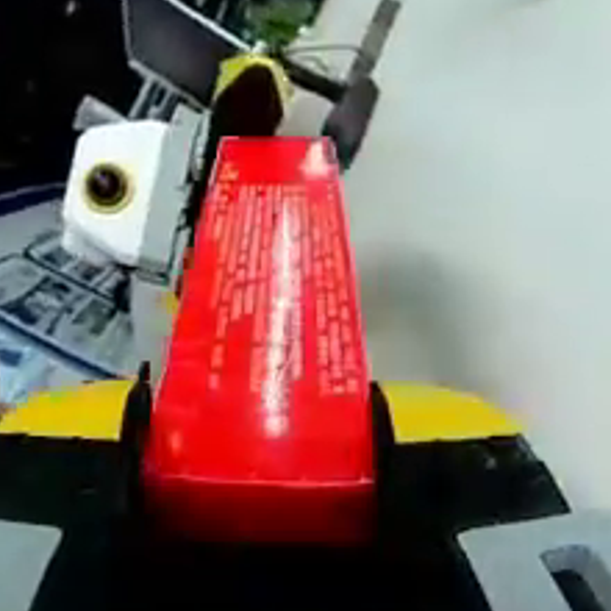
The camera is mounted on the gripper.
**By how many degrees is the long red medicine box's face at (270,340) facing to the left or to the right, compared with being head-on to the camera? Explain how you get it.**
Normal (right, down, forward): (0.07, -0.77, -0.63)
Result: to the right by 3°

